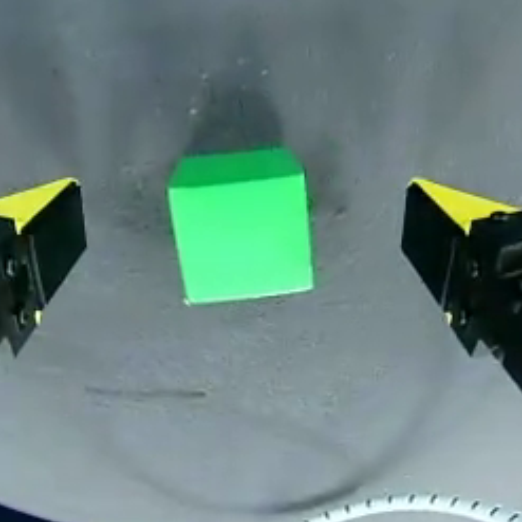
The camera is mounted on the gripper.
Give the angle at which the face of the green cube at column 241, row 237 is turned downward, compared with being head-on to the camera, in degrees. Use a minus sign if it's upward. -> 22
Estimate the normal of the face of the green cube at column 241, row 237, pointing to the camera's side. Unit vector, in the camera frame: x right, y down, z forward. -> (0.05, 0.43, -0.90)
